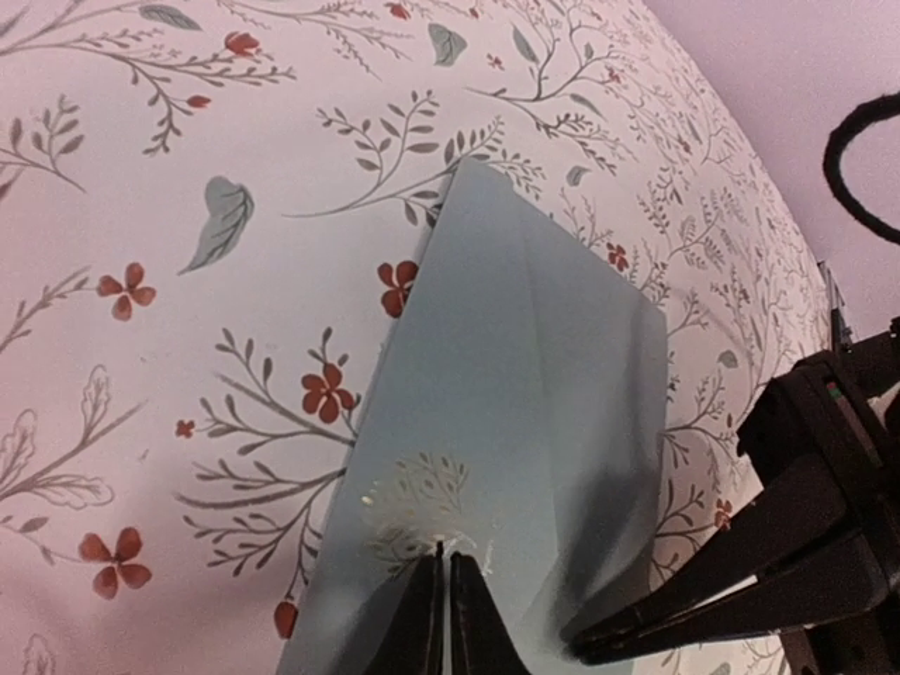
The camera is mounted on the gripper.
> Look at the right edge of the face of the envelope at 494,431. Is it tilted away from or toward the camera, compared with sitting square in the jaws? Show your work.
Normal (right, down, forward): (0.53, -0.32, -0.79)
Line between the fingertips: (1.00, 0.00, 0.00)
Result: Away from the camera.
